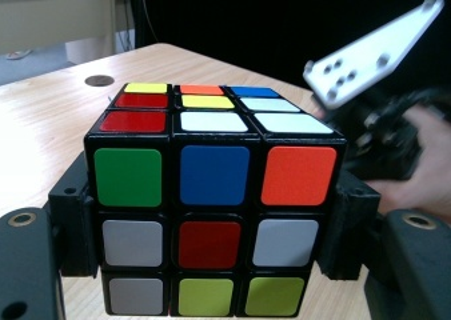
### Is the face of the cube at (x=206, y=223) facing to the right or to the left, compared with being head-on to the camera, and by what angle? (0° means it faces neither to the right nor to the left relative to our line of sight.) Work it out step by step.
Normal (right, down, forward): [0.16, 0.34, -0.92]
Result: 6 degrees to the right.

